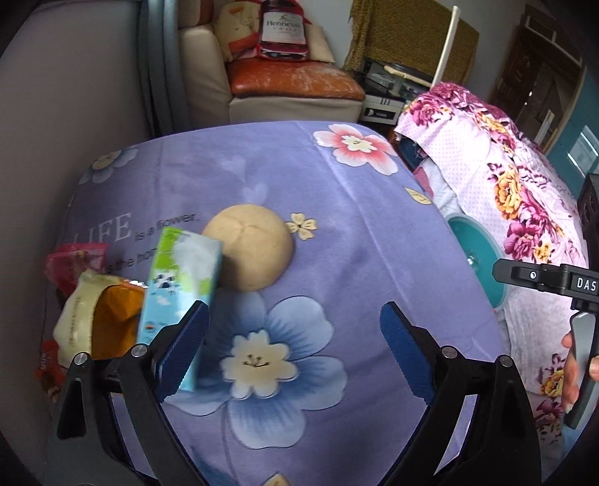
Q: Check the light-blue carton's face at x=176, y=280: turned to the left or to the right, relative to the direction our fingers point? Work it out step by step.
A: Normal (right, down, forward): x=0.26, y=-0.27, z=-0.93
Fingers: x=-0.04, y=-0.26, z=0.96
Result: right
